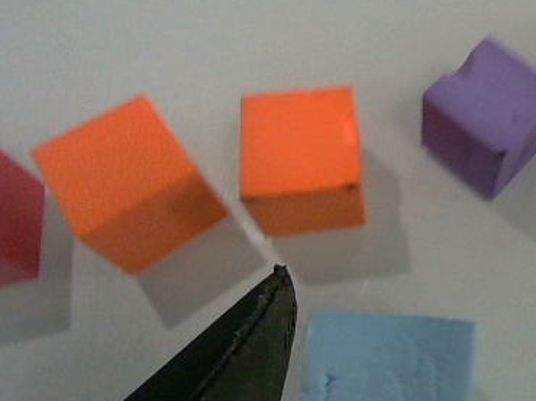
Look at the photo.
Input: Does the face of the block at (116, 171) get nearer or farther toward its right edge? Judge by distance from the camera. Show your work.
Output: Normal (right, down, forward): [-0.18, -0.39, -0.90]
Result: Nearer.
